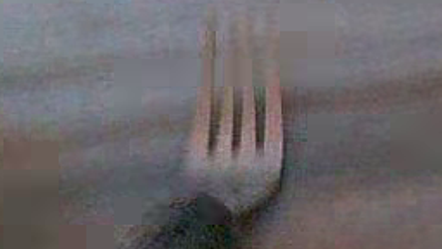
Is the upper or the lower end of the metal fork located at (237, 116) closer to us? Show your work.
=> Ends: upper (248, 13); lower (226, 216)
Axis, lower to upper (right, down, forward): x=0.09, y=-0.62, z=0.78
Result: lower
